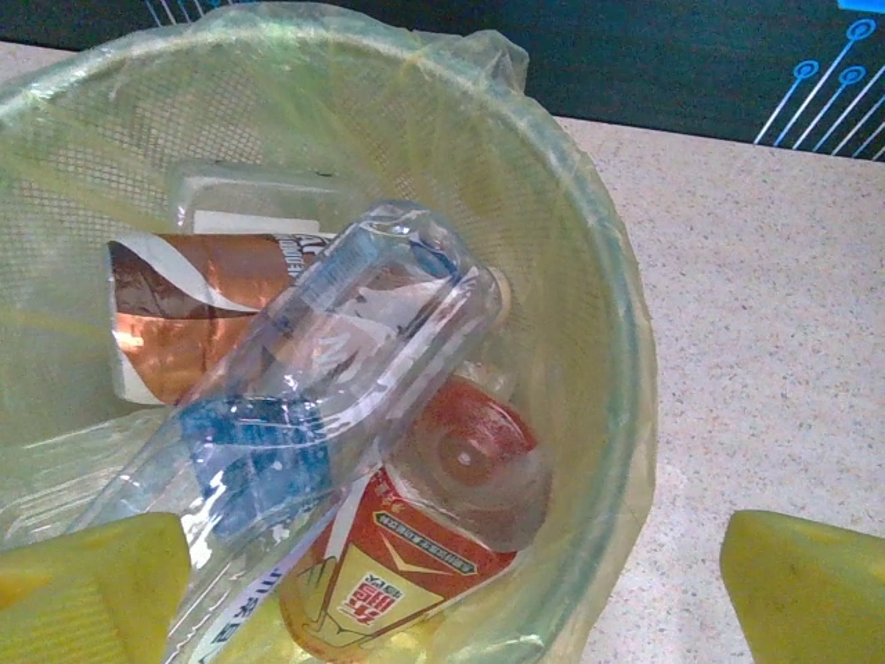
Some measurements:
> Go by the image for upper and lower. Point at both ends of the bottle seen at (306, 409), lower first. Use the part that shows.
(128, 633) and (451, 228)
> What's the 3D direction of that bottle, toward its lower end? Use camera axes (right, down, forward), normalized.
x=-0.60, y=0.78, z=-0.17
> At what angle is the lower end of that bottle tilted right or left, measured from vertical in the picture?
39° left
